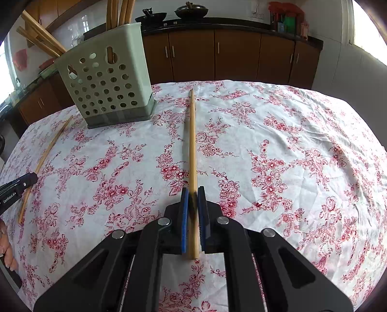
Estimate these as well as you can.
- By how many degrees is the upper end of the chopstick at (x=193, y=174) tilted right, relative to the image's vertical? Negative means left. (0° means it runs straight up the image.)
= -1
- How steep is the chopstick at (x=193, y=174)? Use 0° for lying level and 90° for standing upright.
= 1 degree
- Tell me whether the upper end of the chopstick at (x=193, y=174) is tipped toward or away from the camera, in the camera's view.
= away from the camera
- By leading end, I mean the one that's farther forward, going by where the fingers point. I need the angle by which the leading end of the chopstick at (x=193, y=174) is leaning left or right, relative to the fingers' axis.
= 1 degree left
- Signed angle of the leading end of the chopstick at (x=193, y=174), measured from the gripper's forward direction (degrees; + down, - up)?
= -34
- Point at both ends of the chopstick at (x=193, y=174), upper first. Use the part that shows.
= (x=192, y=89) and (x=194, y=259)
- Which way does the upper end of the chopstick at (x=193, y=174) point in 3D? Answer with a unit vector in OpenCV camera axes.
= (-0.01, -0.76, 0.65)
